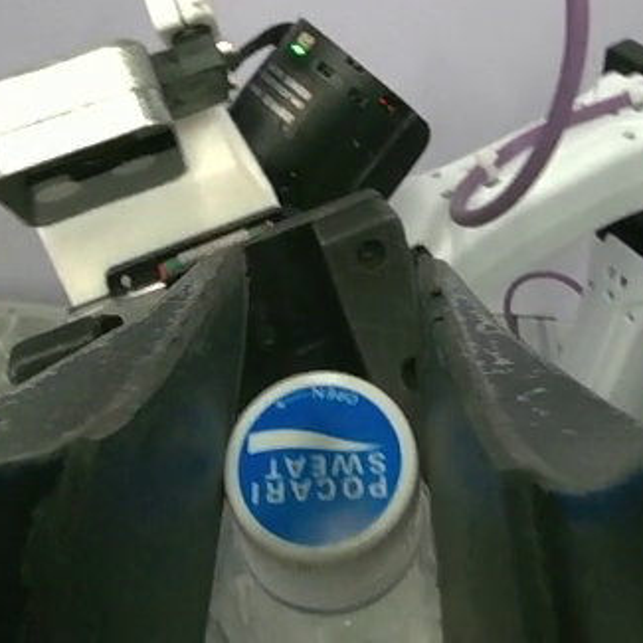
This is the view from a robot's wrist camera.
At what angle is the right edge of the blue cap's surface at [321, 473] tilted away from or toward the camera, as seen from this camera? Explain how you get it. Normal (right, down, forward): x=-0.01, y=-0.41, z=-0.91
Result: 1 degree toward the camera.
